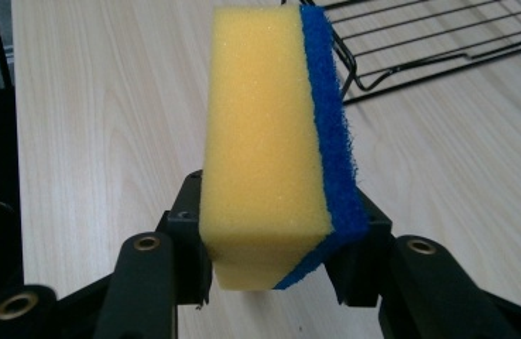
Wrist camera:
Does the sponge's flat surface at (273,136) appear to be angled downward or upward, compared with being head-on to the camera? upward
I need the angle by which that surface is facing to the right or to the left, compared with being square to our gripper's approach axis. to the left by 1 degree
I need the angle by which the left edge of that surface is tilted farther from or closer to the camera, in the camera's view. closer to the camera by 7 degrees
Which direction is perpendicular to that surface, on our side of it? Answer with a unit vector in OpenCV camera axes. x=0.07, y=-0.36, z=-0.93
